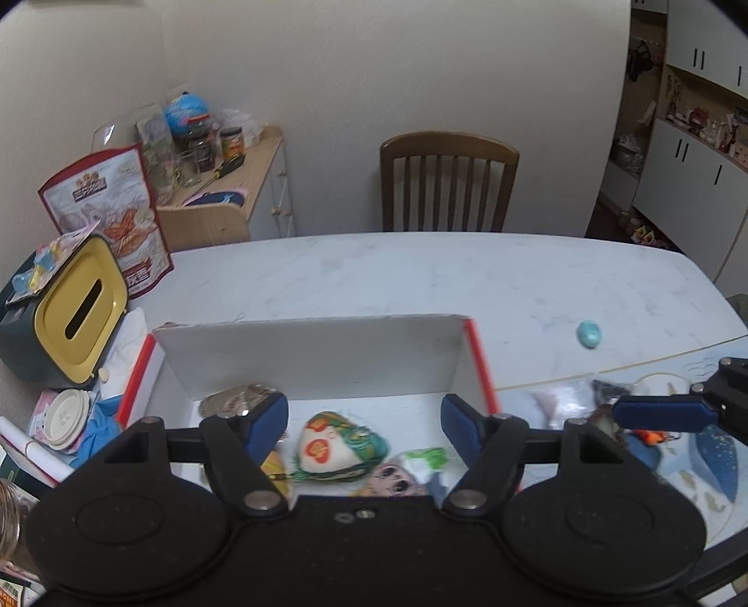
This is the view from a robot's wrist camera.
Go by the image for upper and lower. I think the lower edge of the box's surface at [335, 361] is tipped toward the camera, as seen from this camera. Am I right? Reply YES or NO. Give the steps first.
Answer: Normal (right, down, forward): (0.06, 0.64, -0.77)
Result: NO
